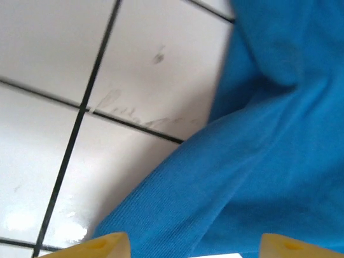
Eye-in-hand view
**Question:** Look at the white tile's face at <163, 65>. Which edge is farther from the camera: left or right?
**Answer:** the right edge

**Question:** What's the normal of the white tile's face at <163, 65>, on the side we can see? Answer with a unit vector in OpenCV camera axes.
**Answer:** (0.21, 0.03, -0.98)

